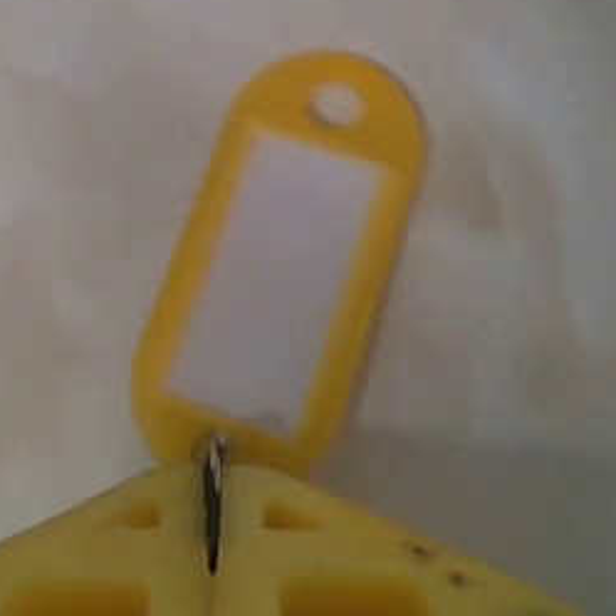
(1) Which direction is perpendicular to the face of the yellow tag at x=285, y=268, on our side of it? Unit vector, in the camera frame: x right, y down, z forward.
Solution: (-0.05, -0.14, -0.99)
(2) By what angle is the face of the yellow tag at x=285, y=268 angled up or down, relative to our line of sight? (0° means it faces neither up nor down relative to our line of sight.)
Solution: Up by 11°
